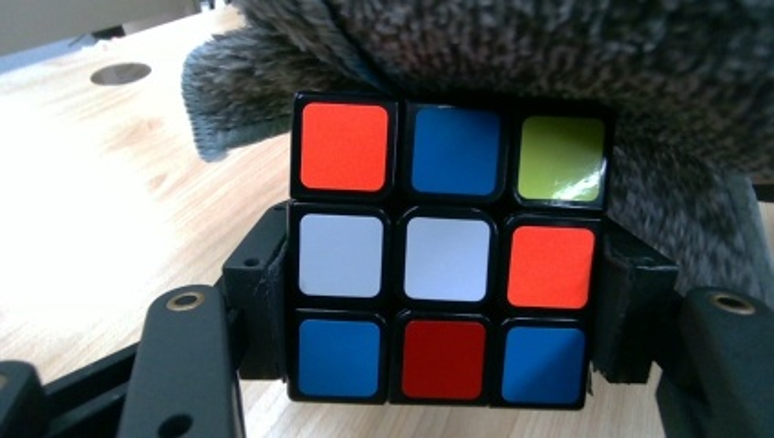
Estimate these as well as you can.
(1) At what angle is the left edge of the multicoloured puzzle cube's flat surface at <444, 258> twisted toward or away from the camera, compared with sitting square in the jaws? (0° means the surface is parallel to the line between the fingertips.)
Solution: away from the camera by 2°
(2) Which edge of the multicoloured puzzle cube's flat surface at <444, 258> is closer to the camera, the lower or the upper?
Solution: the upper edge
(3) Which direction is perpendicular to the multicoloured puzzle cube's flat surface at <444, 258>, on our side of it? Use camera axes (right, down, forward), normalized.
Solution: [-0.03, 0.08, -1.00]
